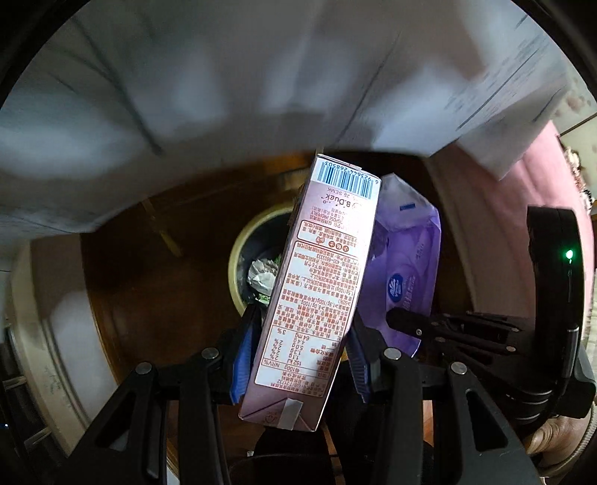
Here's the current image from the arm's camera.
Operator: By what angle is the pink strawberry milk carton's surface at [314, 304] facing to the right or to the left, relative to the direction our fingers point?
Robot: 7 degrees right.
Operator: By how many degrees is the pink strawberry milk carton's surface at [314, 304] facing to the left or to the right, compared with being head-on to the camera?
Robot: 11 degrees right.
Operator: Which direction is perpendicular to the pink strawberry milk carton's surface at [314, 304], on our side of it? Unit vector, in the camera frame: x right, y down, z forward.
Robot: x=0.13, y=-0.23, z=-0.96
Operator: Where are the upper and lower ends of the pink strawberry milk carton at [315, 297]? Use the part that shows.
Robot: [348, 160] and [275, 430]
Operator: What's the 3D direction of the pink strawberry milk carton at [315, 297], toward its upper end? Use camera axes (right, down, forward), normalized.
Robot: x=0.27, y=-0.93, z=0.25
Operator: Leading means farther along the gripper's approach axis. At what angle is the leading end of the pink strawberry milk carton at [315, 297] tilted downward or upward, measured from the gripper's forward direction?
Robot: 62 degrees up.
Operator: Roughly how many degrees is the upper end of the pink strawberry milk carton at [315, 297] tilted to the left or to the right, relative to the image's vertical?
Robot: 15 degrees right.
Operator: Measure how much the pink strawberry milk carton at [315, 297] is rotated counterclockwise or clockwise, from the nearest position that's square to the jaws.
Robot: 17 degrees CW.
